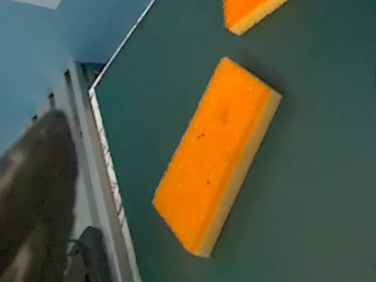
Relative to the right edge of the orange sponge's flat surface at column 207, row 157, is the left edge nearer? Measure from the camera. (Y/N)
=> N
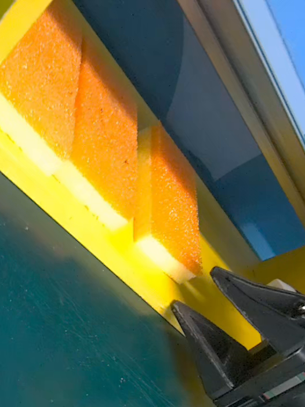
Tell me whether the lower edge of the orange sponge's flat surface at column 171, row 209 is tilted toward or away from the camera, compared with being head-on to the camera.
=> Toward.
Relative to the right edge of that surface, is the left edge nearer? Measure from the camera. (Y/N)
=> Y
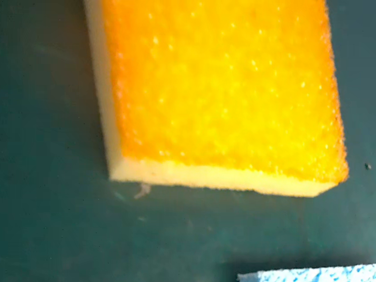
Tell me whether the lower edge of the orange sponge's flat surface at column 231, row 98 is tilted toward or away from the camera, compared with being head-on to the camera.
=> Toward.
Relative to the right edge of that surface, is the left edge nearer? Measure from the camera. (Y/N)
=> Y
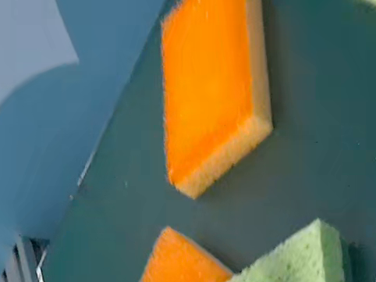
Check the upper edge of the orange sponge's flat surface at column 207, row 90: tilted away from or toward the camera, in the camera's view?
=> Away.
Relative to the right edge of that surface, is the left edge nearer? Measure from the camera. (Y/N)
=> N
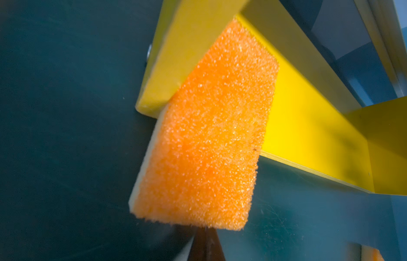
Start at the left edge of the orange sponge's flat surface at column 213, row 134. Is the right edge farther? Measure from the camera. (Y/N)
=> Y
